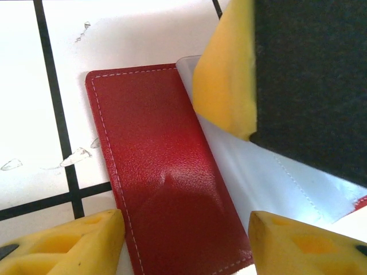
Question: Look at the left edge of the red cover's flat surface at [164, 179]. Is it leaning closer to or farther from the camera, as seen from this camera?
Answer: closer to the camera

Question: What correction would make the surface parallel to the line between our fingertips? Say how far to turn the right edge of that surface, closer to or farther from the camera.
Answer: turn it 15 degrees closer to the camera

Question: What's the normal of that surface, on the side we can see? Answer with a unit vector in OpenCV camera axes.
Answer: [0.25, -0.27, -0.93]

